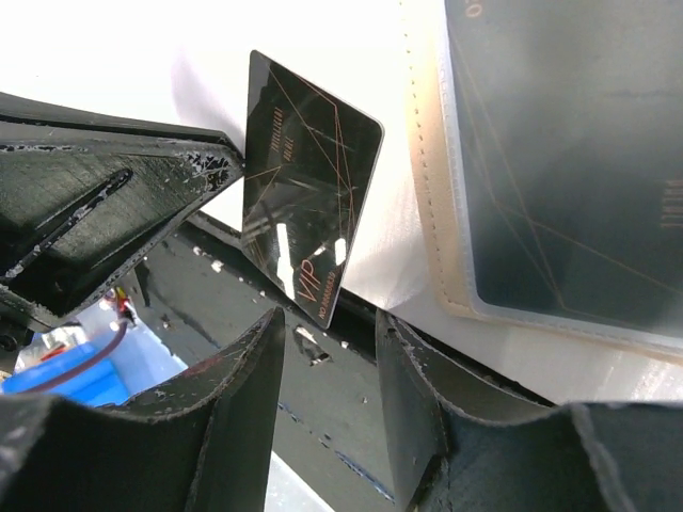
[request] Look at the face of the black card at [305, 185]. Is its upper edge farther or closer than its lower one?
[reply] Closer
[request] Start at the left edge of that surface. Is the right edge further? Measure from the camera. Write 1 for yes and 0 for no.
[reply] 0
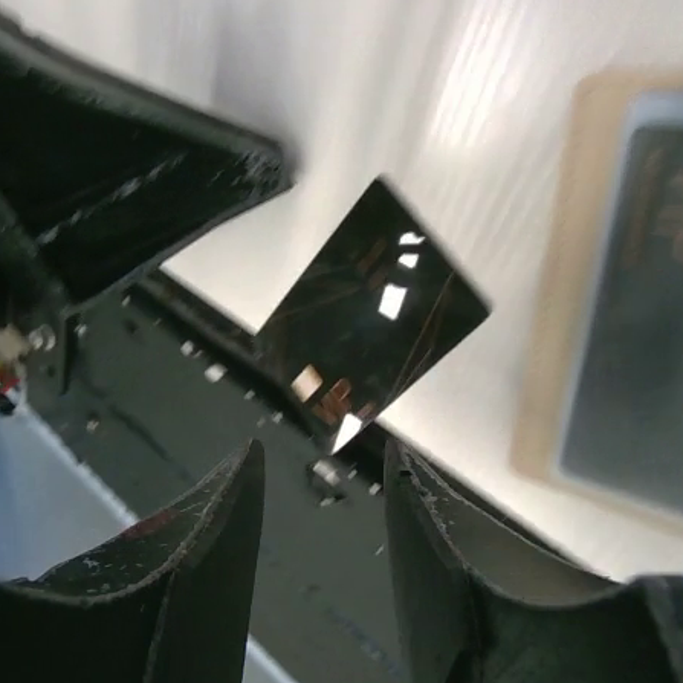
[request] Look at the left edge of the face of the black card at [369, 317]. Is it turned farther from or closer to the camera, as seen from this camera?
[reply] Farther
